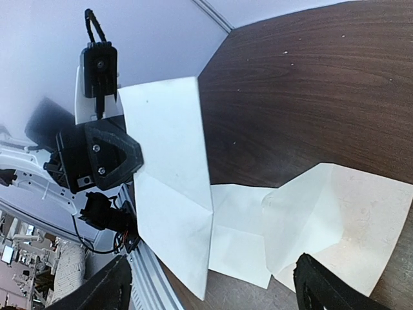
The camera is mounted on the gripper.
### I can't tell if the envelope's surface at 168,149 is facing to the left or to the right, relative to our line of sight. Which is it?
left

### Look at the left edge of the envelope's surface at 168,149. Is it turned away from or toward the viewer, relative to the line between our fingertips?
away

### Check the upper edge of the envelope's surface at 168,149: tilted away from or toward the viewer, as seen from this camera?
toward

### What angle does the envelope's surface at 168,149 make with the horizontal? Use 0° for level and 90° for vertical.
42°

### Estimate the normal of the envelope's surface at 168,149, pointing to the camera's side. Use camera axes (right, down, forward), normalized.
x=-0.75, y=0.27, z=-0.61

